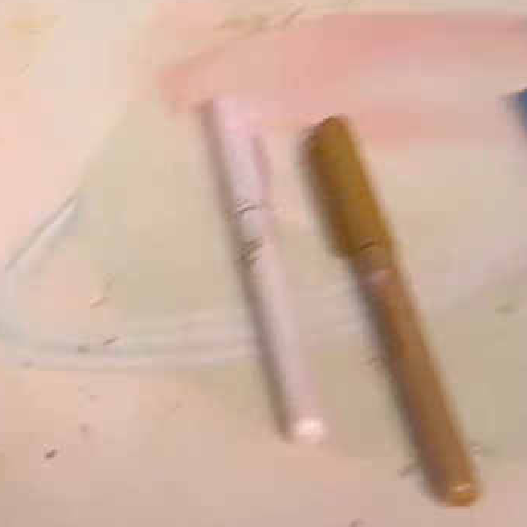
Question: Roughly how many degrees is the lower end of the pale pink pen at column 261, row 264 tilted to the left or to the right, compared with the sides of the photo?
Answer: 13° right

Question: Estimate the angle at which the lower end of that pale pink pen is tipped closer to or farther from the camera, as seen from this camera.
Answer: 39° closer

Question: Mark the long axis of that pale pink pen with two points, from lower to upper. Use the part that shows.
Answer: column 302, row 443 and column 223, row 96

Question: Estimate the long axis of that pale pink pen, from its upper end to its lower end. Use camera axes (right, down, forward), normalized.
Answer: x=0.16, y=0.77, z=-0.61

